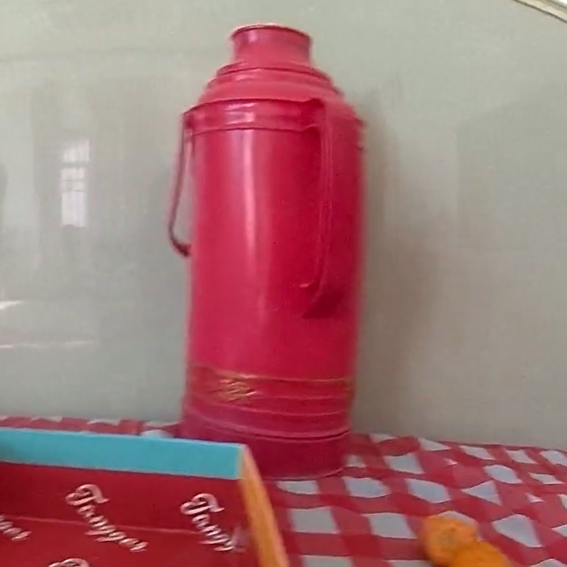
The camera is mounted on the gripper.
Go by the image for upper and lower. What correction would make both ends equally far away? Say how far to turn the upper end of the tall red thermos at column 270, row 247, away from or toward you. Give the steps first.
Ends: upper column 257, row 24; lower column 260, row 475
Axis, lower to upper (right, down, forward): [0.04, -1.00, -0.08]
Result: Turn it away from me by 1°

